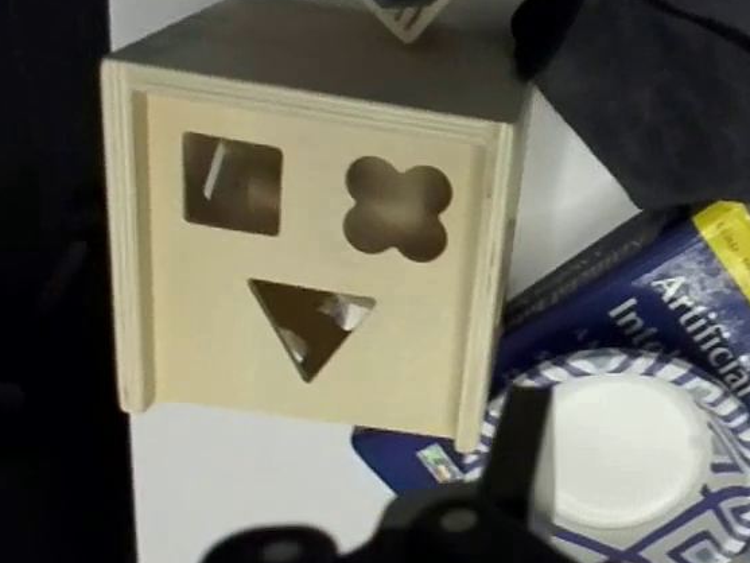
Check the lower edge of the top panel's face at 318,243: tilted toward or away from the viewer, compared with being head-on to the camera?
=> Away from the viewer
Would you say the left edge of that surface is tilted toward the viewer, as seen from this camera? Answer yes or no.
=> No
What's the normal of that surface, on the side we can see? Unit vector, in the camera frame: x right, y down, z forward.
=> x=-0.22, y=0.40, z=-0.89
